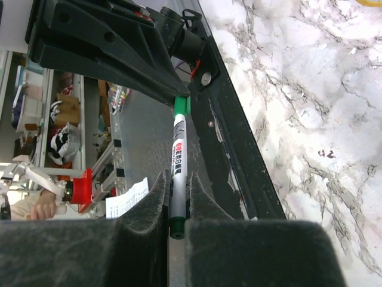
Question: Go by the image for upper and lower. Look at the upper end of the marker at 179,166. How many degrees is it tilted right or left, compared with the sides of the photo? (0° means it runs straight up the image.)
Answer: 1 deg right.

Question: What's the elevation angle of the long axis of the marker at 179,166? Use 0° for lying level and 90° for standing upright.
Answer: 24 deg.

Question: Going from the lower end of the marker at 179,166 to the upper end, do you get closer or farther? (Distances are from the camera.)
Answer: Farther.

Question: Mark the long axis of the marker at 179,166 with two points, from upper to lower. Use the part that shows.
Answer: 180,96 and 177,238

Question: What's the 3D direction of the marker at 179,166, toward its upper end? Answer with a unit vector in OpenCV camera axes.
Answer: (-0.03, -0.57, 0.82)

